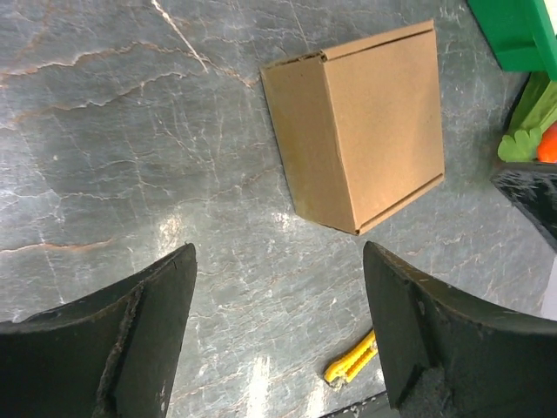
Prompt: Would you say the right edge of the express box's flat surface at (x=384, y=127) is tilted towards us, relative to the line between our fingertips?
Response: no

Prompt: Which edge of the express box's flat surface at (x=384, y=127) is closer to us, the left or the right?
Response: the left edge

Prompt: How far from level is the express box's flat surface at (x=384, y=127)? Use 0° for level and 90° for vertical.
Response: 0°

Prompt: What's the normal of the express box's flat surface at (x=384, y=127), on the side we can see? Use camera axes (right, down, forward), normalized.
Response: [0.55, 0.20, -0.81]

